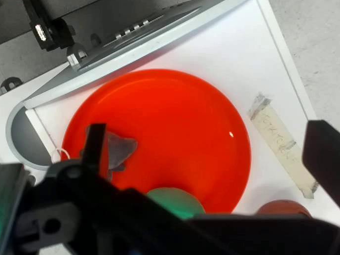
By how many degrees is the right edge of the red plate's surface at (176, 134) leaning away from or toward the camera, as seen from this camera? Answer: away from the camera by 5 degrees
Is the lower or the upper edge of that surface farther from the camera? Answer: the lower edge
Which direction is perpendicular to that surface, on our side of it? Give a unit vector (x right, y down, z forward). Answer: [0.06, 0.29, -0.95]
